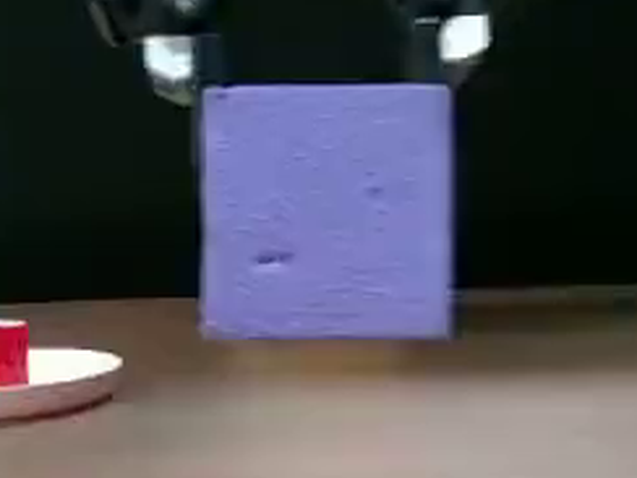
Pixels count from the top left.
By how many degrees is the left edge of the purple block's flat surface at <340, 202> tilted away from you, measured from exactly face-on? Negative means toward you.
-6
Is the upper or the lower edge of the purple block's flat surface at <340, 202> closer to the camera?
Lower.
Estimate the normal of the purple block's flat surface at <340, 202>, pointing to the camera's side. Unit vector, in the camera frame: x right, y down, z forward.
(0.09, -0.27, -0.96)
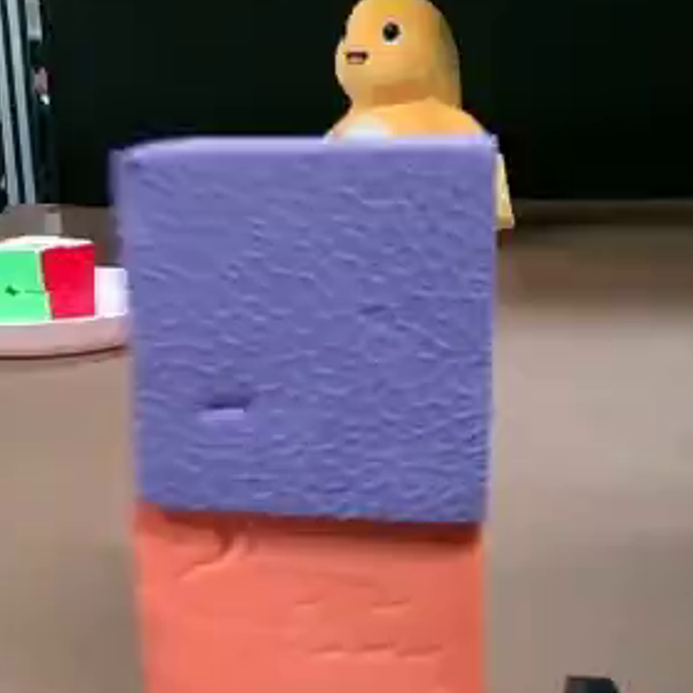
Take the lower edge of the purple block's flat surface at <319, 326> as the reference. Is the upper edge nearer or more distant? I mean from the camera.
Nearer.
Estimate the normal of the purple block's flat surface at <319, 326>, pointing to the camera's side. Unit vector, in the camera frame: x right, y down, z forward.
(-0.16, 0.23, -0.96)
